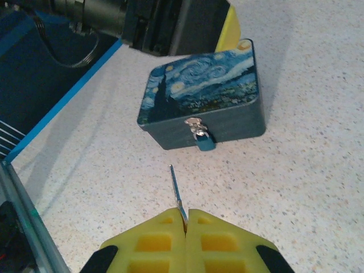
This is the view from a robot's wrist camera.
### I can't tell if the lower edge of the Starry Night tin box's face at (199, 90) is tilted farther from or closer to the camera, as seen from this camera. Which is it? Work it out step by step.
Normal (right, down, forward): x=-0.42, y=-0.54, z=-0.73
Result: Closer to the camera

